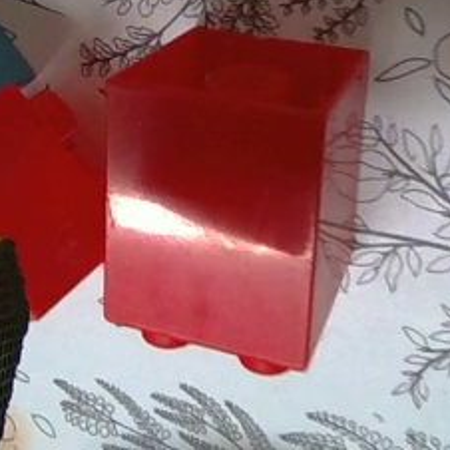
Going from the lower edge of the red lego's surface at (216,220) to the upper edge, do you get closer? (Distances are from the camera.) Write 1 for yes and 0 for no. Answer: 1
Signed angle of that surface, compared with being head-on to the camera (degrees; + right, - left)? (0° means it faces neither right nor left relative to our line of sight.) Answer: -23
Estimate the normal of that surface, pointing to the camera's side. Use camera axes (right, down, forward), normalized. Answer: (-0.35, 0.43, -0.83)
